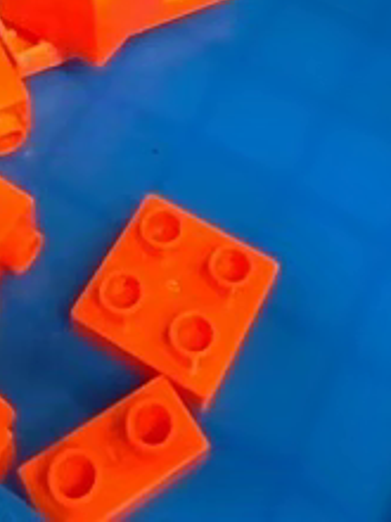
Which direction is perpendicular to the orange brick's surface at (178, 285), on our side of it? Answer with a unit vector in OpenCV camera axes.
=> (0.11, -0.42, -0.90)
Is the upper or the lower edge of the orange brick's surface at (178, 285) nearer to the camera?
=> lower
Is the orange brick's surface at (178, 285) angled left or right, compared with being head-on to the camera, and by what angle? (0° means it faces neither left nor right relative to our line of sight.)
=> right by 6°
